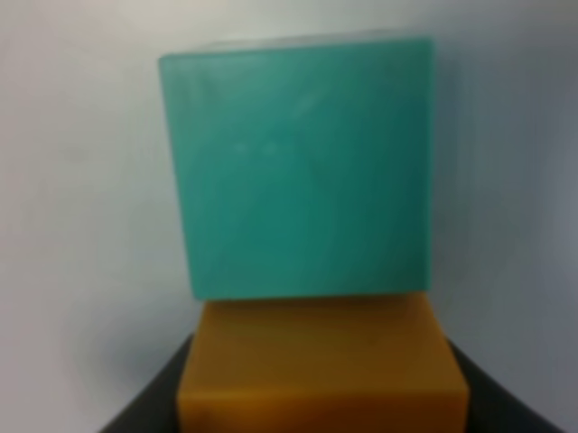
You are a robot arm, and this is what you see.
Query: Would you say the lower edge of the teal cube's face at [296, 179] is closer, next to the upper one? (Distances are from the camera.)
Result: No.
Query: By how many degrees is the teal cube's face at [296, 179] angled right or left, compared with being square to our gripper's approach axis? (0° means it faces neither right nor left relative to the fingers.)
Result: 0°.
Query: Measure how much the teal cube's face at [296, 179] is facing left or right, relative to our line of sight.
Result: Right by 1°.
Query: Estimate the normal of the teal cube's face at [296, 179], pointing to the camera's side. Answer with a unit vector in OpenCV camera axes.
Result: [0.00, 0.30, -0.96]
